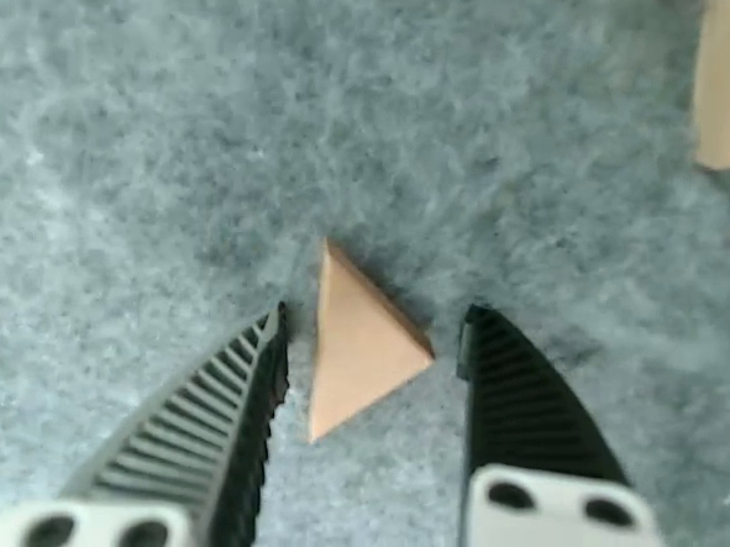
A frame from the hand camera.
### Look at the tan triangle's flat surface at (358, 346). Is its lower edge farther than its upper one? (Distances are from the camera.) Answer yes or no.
Yes

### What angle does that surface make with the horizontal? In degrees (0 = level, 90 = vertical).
3°

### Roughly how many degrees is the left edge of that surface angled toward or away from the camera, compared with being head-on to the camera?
Away by 1°

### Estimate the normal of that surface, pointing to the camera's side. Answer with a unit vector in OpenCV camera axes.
[0.00, 0.39, -0.92]

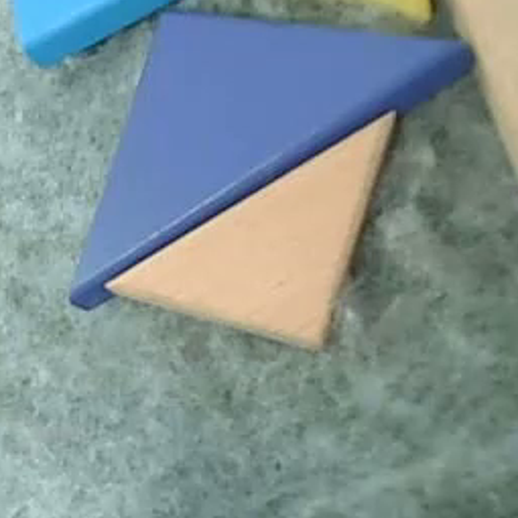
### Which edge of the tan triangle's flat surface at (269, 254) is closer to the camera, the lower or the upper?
Lower

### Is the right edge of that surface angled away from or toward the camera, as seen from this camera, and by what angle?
Toward by 14°

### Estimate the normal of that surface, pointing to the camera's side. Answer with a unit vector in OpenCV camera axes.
[-0.25, -0.24, -0.94]

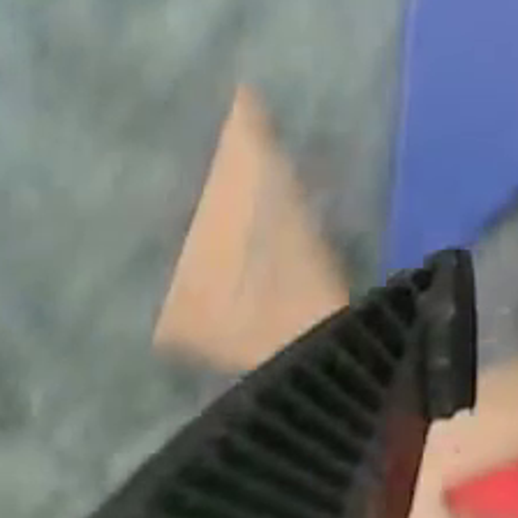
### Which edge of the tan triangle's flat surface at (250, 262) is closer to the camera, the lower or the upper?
Upper

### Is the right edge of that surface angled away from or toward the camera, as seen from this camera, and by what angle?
Toward by 12°

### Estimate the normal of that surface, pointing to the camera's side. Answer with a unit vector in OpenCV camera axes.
[-0.18, 0.34, -0.92]

